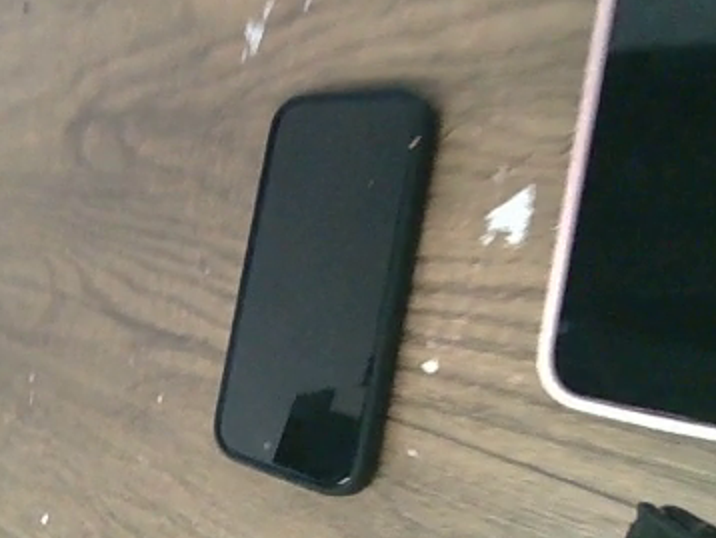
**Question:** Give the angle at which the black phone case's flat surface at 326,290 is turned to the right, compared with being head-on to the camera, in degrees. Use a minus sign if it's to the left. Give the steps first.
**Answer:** Normal (right, down, forward): [-0.60, -0.16, -0.78]
Result: -39

